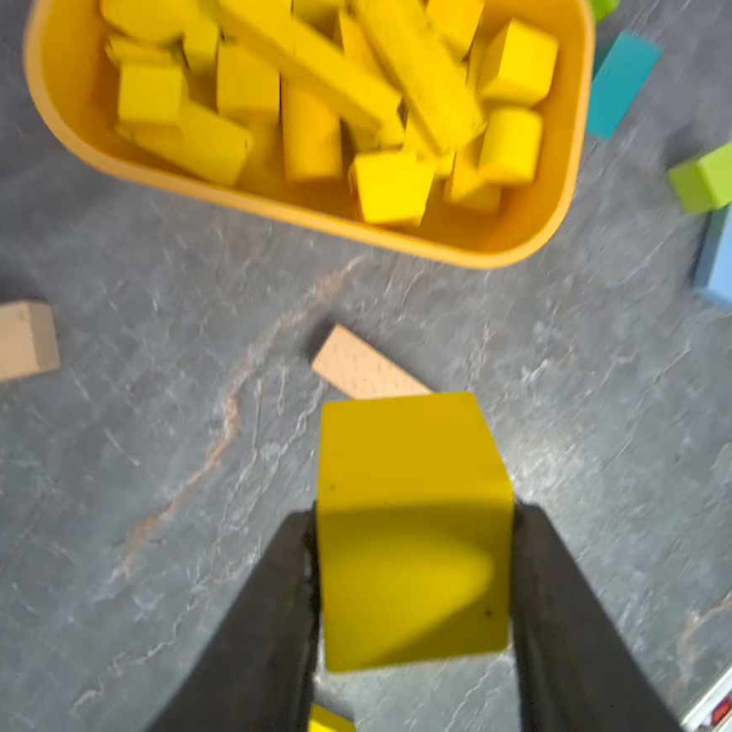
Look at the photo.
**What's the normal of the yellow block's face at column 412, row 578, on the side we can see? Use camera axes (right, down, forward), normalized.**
x=0.09, y=0.32, z=-0.94

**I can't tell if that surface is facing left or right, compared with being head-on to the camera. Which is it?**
Right

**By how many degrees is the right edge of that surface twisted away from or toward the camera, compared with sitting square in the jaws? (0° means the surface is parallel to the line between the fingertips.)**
9 deg away

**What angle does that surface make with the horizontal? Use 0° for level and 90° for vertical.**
15 deg

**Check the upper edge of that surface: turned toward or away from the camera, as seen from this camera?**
Toward

